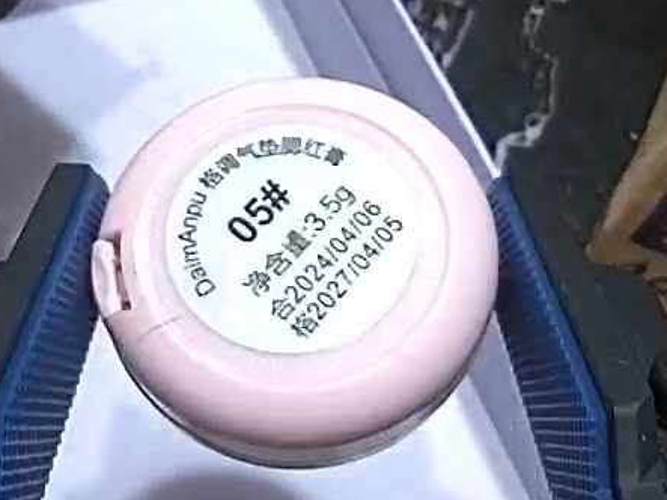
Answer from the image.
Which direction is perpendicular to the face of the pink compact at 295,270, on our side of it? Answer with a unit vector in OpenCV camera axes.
[-0.02, -0.34, -0.94]
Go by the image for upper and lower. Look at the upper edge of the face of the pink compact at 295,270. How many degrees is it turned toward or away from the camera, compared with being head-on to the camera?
19 degrees away from the camera
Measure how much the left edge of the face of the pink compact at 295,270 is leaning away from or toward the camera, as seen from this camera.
3 degrees away from the camera
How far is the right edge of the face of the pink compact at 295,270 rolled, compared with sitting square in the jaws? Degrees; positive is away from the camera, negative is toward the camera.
-3
